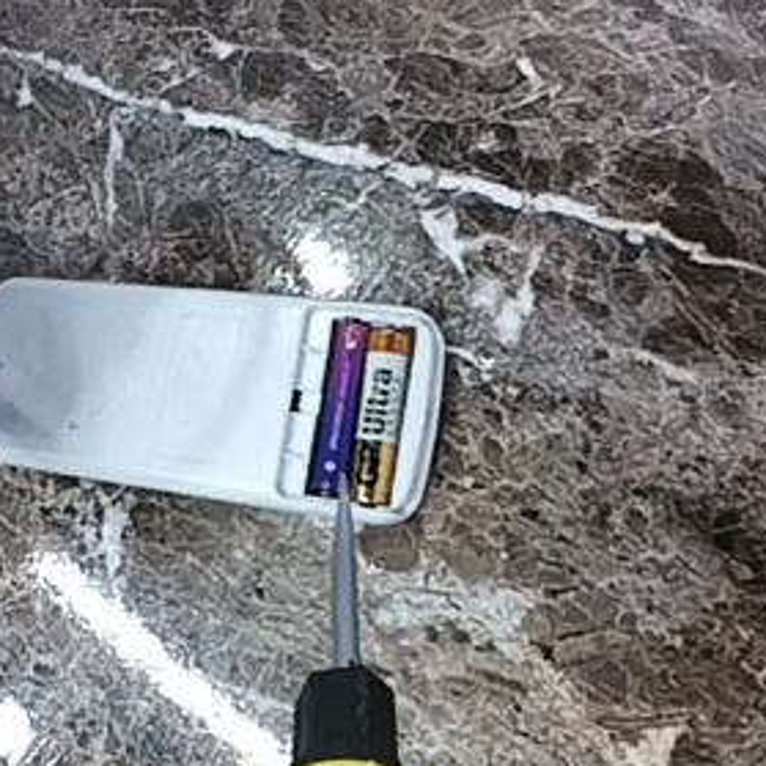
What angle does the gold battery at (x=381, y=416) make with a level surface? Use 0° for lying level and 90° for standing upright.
4°
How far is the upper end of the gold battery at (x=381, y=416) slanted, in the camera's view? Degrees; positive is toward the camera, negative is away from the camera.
-6
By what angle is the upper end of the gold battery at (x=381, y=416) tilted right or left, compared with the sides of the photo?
7° right
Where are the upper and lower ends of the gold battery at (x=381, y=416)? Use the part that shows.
(x=391, y=326) and (x=370, y=506)
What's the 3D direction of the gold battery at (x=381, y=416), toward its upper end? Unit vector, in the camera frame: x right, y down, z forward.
(0.11, -0.98, 0.13)
